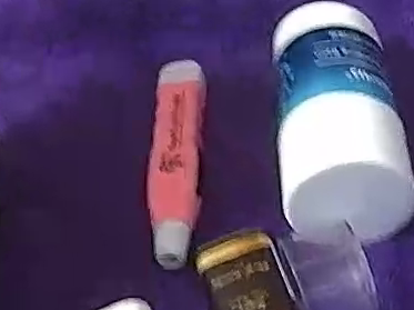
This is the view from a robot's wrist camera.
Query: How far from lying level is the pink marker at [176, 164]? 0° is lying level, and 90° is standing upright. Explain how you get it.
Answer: Ends: upper [183, 60]; lower [170, 269]
Axis, lower to upper (right, down, forward): x=0.02, y=-0.73, z=0.68
Up: x=-0.27, y=-0.69, z=-0.68
Result: 2 degrees
